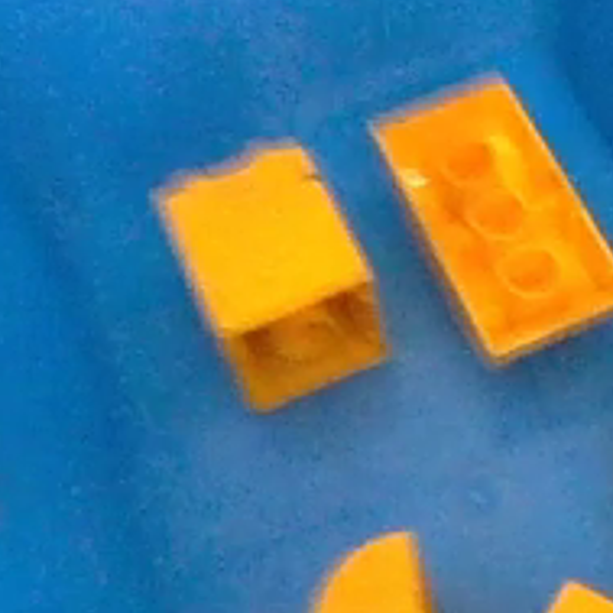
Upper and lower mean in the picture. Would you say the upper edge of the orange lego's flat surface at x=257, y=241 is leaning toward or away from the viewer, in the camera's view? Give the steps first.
Normal (right, down, forward): [-0.20, -0.55, -0.81]
Result: Away

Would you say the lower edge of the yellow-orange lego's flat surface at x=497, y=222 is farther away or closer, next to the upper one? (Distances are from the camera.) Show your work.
Normal (right, down, forward): [-0.26, -0.40, -0.88]
Result: Closer

